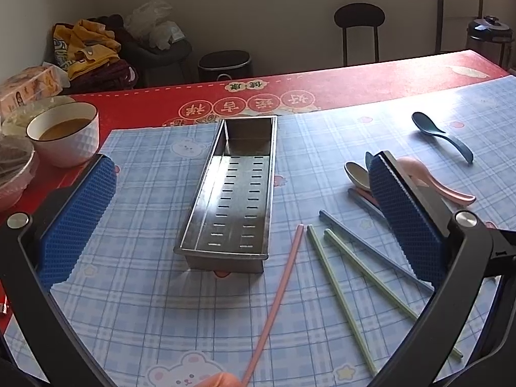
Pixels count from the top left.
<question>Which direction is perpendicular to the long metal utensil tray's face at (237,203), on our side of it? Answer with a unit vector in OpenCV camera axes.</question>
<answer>(-0.09, -0.72, -0.69)</answer>
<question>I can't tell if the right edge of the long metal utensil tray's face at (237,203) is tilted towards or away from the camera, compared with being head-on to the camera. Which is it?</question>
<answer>Towards the camera.</answer>
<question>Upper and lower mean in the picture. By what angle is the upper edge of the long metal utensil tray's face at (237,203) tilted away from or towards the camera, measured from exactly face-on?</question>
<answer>45° away from the camera.</answer>
